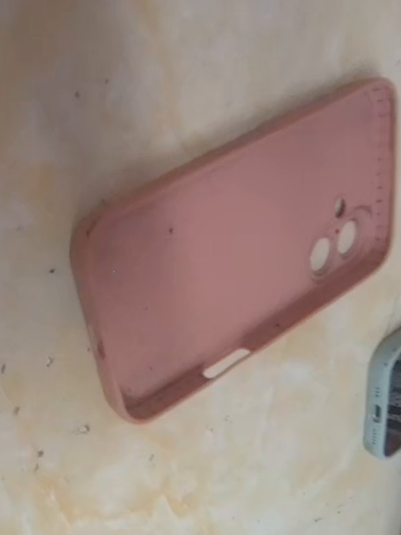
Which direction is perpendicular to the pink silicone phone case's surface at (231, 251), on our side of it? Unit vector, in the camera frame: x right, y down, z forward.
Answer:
(0.70, 0.20, -0.68)
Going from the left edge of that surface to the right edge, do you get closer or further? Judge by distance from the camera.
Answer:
further
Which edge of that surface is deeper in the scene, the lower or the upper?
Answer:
lower
